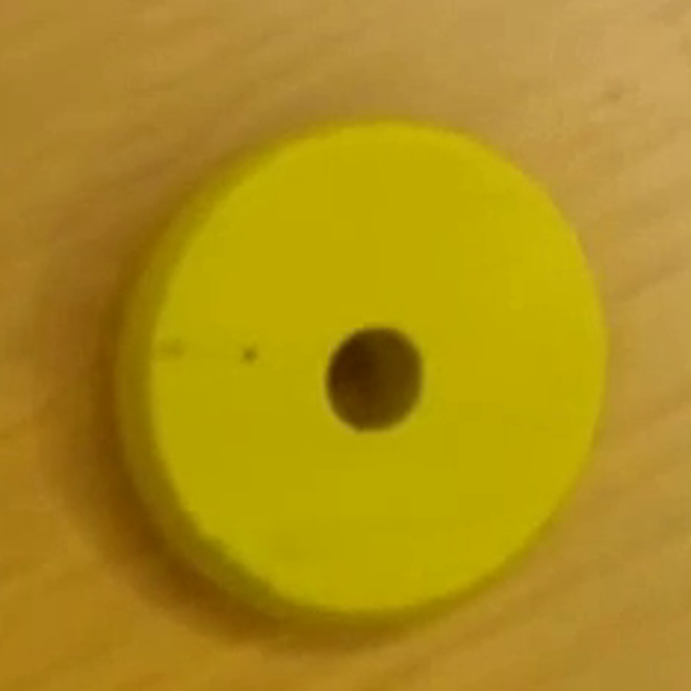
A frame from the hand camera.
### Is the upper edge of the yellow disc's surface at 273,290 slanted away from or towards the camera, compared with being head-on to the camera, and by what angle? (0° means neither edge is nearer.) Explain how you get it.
Normal (right, down, forward): [0.34, -0.05, -0.94]
Result: 4° away from the camera

